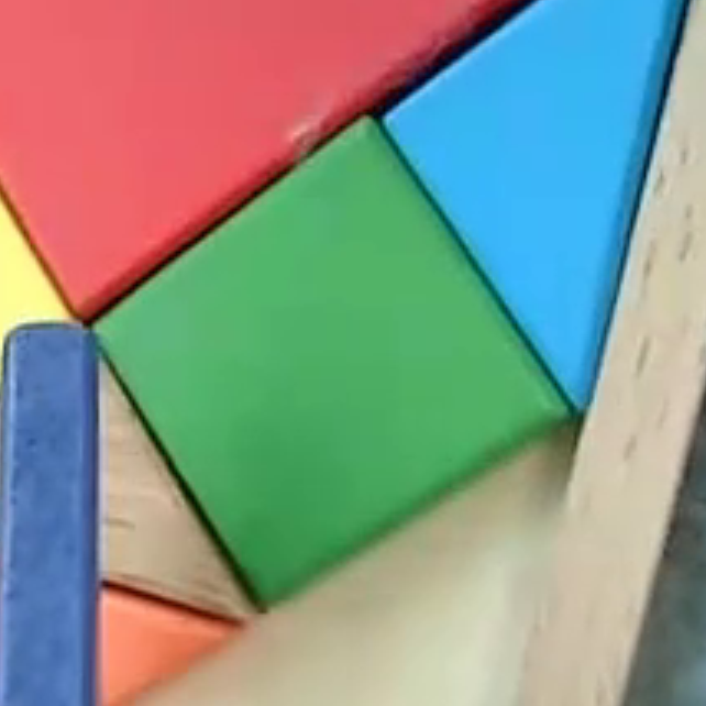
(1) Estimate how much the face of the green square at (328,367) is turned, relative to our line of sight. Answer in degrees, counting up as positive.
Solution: 4
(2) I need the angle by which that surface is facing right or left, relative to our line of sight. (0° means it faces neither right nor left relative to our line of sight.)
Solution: 15° left
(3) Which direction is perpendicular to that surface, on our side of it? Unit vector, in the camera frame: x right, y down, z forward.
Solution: (-0.24, -0.08, -0.97)
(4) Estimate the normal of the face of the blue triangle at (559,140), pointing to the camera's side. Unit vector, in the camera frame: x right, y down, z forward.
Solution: (-0.23, -0.07, -0.97)
